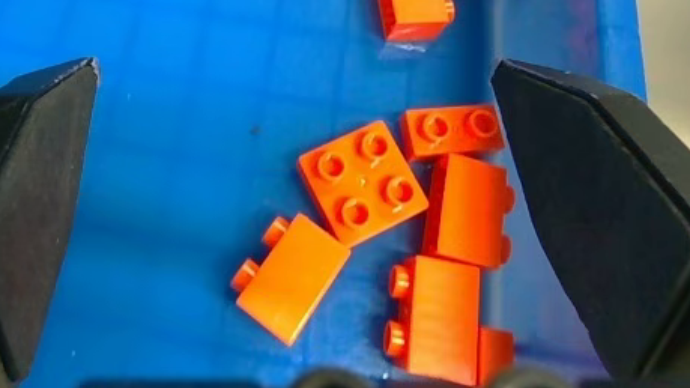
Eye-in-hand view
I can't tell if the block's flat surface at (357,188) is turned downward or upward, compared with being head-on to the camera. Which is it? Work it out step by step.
Normal (right, down, forward): [0.19, -0.21, -0.96]
Result: upward
